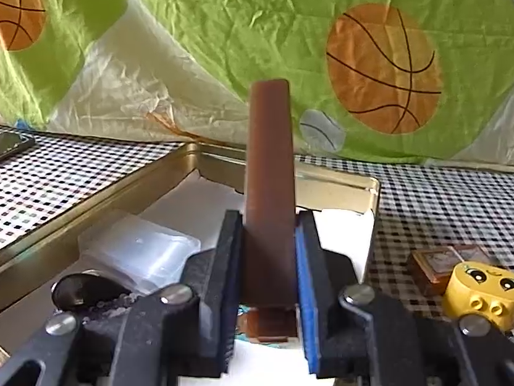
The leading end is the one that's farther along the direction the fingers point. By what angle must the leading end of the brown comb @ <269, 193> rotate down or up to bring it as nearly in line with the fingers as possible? Turn it 35° down.
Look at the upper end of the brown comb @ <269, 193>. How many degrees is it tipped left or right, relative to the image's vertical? 1° right.
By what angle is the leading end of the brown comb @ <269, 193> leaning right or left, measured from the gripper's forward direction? 1° right.
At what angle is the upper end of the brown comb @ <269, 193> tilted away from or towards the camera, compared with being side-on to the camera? 33° away from the camera.
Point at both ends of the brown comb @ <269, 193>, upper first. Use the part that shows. <270, 79> and <267, 307>
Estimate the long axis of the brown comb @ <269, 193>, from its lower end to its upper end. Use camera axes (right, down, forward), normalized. (0.03, -0.87, 0.50)
